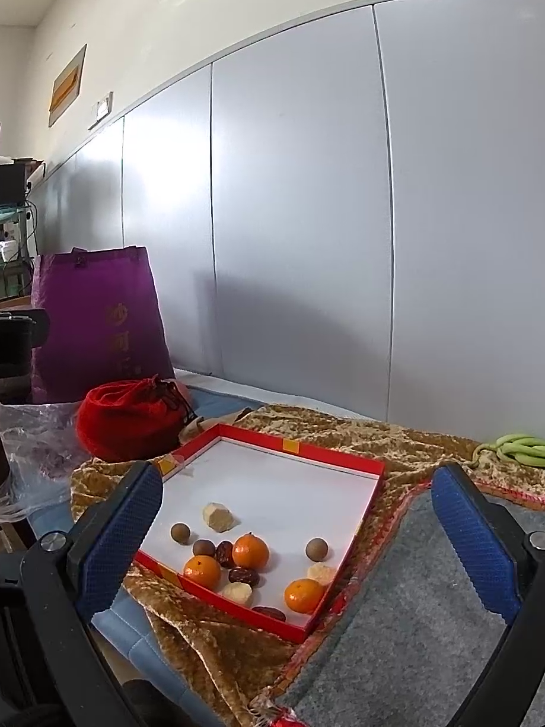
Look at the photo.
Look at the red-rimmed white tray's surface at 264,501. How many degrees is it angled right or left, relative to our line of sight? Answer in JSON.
{"direction": "left", "degrees": 3}

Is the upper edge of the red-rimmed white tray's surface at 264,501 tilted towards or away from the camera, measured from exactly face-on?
away

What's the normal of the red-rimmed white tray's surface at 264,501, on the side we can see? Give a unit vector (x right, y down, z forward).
x=-0.01, y=-0.95, z=-0.32

